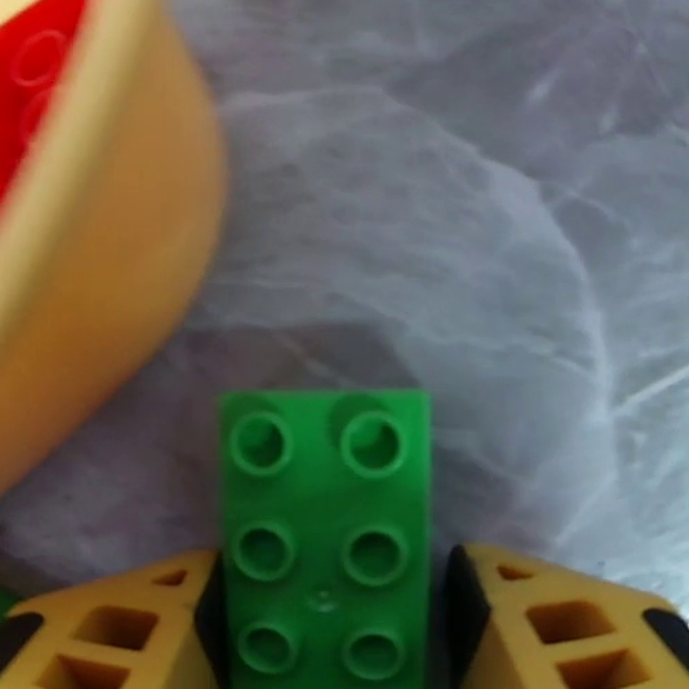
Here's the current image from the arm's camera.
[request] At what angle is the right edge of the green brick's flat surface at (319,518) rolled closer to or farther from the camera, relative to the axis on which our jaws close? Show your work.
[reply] Normal (right, down, forward): [-0.07, -0.07, -0.99]
Line between the fingertips: [1.00, 0.00, 0.01]
Result: Closer by 5°.
